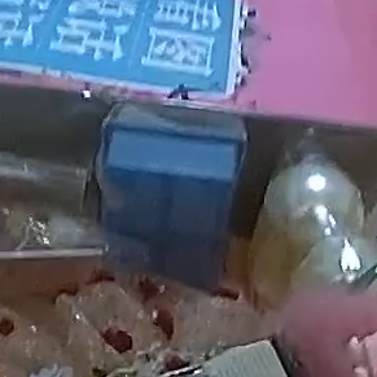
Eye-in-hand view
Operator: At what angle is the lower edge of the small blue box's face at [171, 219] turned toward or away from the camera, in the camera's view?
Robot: 38° away
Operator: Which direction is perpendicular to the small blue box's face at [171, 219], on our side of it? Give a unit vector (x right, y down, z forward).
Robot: (-0.02, 0.58, -0.81)
